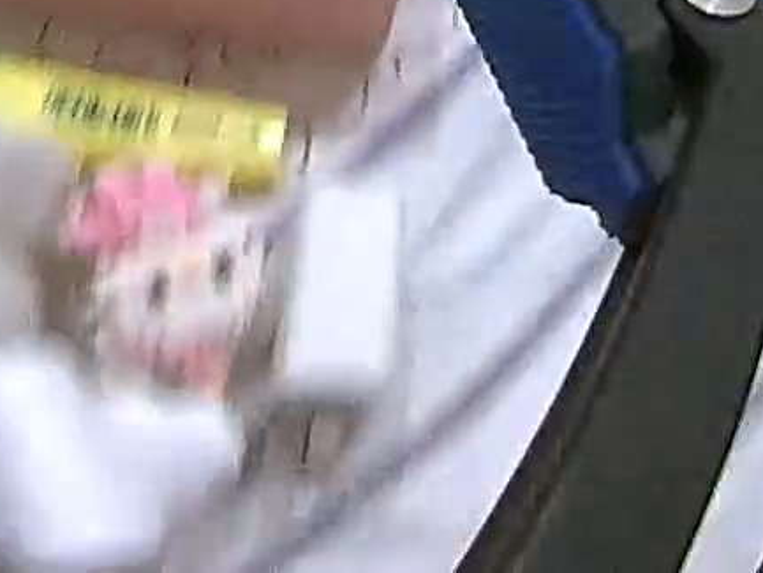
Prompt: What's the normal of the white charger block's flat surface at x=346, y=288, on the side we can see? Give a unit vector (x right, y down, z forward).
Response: x=0.17, y=-0.35, z=-0.92

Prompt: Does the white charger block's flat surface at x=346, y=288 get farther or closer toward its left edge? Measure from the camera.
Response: closer

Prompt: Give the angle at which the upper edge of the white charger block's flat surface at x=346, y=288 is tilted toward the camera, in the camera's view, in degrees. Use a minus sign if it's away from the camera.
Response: -21

